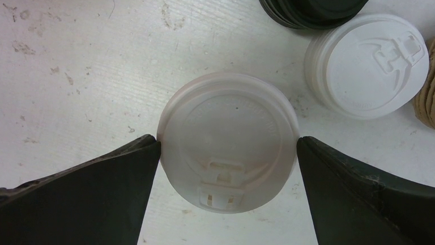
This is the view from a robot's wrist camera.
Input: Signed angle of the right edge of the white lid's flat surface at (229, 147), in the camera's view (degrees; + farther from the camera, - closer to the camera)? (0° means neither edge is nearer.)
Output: -1
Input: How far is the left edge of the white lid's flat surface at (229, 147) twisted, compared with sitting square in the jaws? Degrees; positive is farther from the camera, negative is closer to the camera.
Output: 0
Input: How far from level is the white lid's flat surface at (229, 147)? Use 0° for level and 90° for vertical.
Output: 5°
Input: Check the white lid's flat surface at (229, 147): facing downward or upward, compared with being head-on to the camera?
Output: down
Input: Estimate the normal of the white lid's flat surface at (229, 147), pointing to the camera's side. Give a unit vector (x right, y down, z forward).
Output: (-0.06, 0.26, -0.96)
